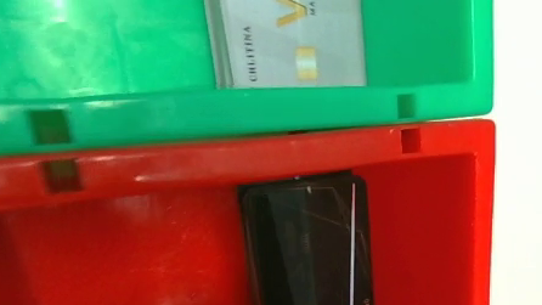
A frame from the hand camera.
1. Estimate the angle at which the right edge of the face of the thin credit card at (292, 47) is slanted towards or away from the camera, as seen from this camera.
23 deg away
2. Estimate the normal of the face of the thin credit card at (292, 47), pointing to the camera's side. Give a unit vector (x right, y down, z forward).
(0.33, -0.03, -0.94)
